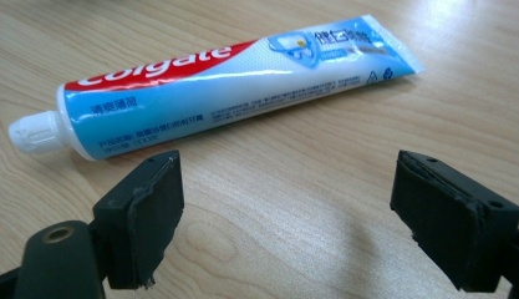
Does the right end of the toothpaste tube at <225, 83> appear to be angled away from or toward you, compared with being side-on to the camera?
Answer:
Away from me.
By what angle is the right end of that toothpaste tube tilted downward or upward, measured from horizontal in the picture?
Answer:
Upward by 15°.
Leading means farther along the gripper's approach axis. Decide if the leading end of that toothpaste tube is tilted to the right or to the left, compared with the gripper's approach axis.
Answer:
To the right.
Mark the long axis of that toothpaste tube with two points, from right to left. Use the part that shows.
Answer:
<418, 33> and <12, 140>
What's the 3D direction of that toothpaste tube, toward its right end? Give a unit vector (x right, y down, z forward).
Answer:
x=0.90, y=-0.32, z=0.29
